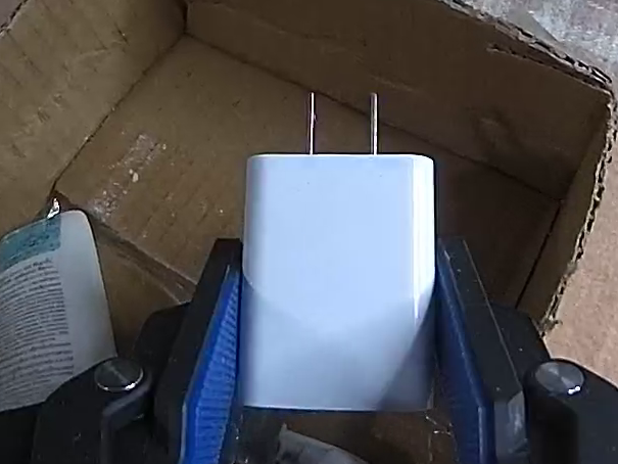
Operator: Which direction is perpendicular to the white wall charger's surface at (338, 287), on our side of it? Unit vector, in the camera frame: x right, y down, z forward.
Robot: [-0.08, -0.10, -0.99]
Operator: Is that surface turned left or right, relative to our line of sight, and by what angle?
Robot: left by 2°
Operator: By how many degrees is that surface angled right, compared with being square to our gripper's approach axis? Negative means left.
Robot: -3
